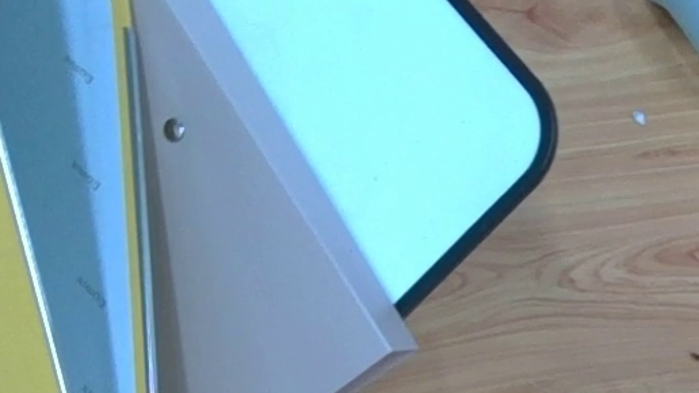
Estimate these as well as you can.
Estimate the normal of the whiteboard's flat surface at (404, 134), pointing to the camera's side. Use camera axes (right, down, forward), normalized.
x=-0.45, y=-0.15, z=-0.88
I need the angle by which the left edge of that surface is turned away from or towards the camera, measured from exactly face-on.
24° away
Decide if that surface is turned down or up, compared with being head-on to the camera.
up
